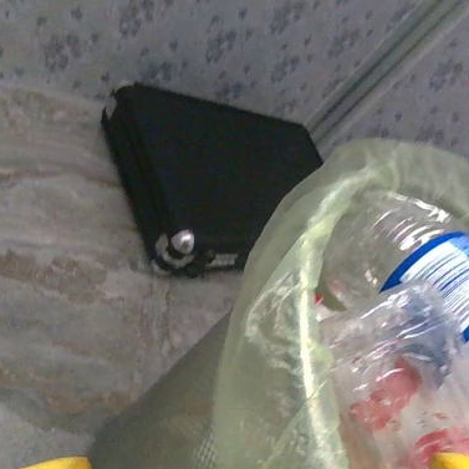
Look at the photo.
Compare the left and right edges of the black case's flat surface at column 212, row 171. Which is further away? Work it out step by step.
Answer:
Normal (right, down, forward): (0.56, -0.53, -0.63)
Result: The right edge
